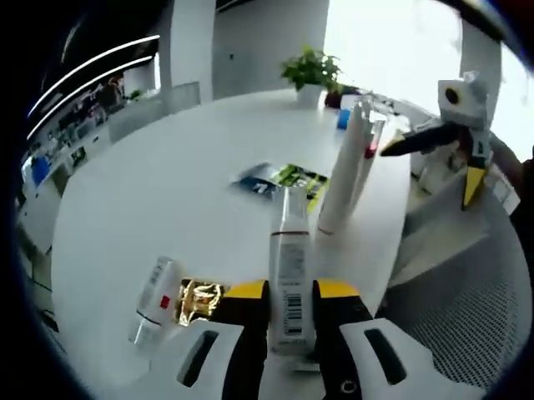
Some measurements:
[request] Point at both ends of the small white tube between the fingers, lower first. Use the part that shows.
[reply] (291, 355) and (290, 187)
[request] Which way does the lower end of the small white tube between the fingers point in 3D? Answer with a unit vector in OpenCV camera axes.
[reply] [-0.05, 0.84, -0.54]
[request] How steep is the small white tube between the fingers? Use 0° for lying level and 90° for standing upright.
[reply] 15 degrees
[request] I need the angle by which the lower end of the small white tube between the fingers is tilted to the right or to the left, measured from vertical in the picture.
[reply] to the right by 1 degree
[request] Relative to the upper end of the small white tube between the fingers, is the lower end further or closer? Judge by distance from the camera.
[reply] closer
